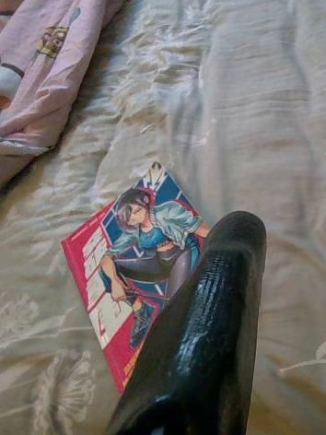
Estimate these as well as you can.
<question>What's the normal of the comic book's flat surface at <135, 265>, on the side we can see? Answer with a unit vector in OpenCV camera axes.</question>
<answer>[-0.57, -0.48, -0.67]</answer>
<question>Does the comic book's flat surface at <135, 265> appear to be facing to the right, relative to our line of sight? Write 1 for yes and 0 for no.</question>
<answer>0</answer>
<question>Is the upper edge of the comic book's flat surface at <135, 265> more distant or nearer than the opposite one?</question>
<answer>More distant</answer>
